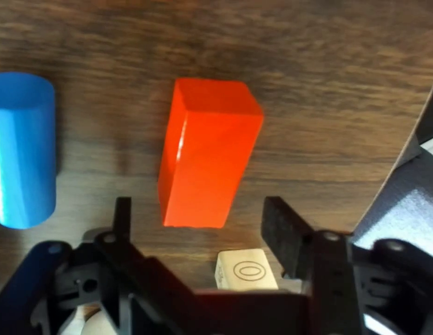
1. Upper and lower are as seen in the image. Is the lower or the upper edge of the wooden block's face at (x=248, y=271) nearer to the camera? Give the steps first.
Normal (right, down, forward): x=0.10, y=-0.74, z=-0.66
Result: Lower
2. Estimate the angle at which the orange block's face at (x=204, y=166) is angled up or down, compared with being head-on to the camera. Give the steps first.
Normal (right, down, forward): x=0.22, y=0.61, z=-0.76
Result: 38° down
